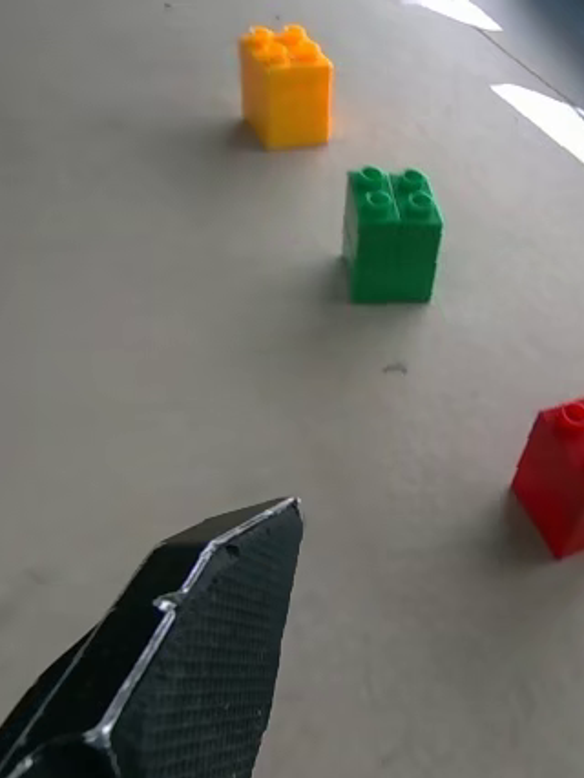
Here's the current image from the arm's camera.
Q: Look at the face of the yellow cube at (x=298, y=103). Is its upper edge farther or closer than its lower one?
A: Closer.
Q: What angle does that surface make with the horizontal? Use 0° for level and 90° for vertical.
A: 87 degrees.
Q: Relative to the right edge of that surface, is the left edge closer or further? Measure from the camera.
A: Closer.
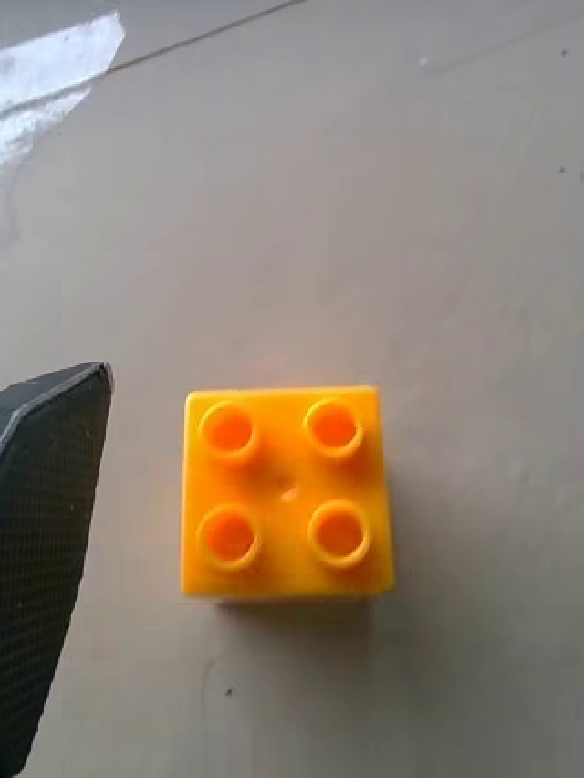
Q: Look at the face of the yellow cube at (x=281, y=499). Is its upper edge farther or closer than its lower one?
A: Farther.
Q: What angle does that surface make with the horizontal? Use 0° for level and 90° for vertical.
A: 5 degrees.
